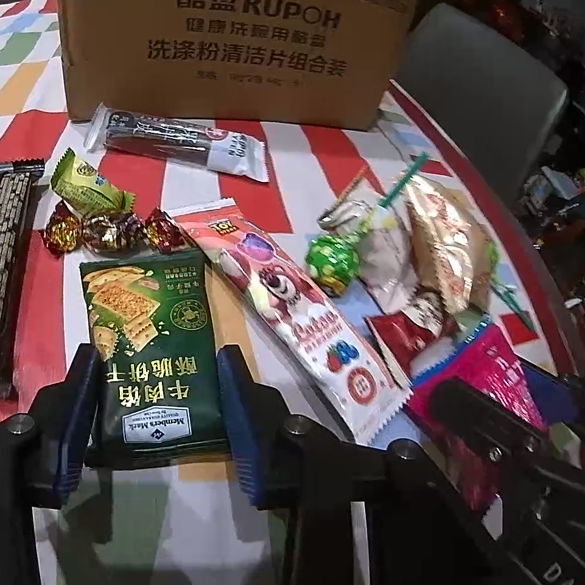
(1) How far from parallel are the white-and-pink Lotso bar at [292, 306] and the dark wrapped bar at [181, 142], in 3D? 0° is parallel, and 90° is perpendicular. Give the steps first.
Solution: Ends: upper [187, 195]; lower [390, 422]
Axis, lower to upper (right, down, forward): [-0.67, -0.71, 0.21]
Other ends: right [272, 164]; left [89, 125]
Other axis, left to right: [0.94, 0.24, 0.24]
Result: 41 degrees
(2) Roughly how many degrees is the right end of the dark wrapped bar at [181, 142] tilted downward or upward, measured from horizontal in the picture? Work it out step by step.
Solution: Ends: right [272, 164]; left [89, 125]
Result: 12 degrees down
